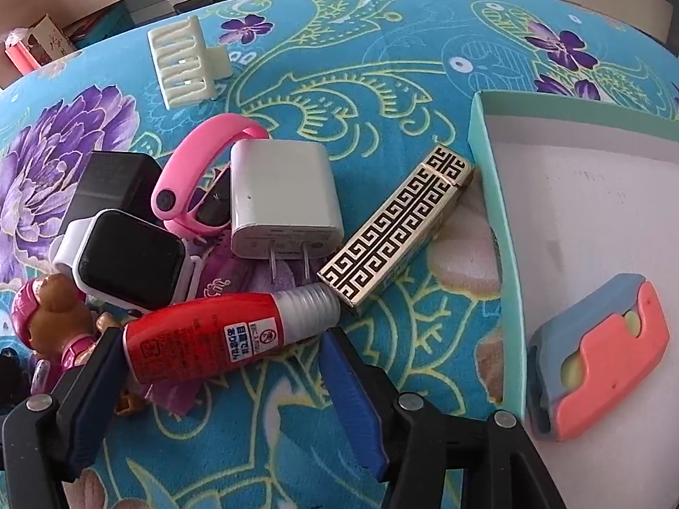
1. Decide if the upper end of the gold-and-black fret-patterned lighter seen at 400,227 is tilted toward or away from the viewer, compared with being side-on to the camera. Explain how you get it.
Ends: upper 459,153; lower 336,297
Axis, lower to upper (right, down, forward): (0.68, -0.68, 0.28)
Result: Away.
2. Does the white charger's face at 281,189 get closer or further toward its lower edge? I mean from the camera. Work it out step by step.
Normal (right, down, forward): (0.31, -0.40, -0.86)
Result: Closer.
